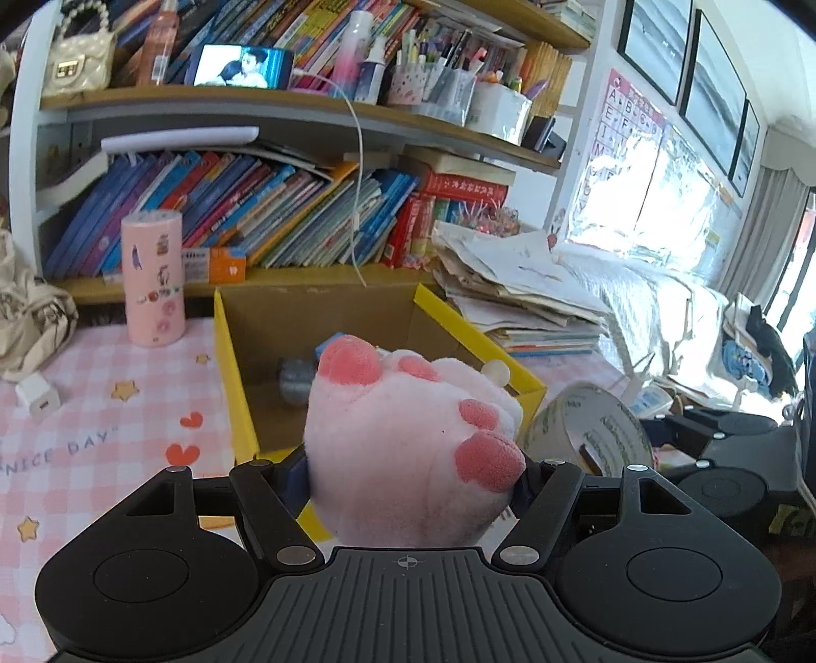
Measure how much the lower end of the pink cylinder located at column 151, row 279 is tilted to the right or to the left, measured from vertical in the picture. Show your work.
Ends: lower column 158, row 347; upper column 149, row 211
Result: right by 4°
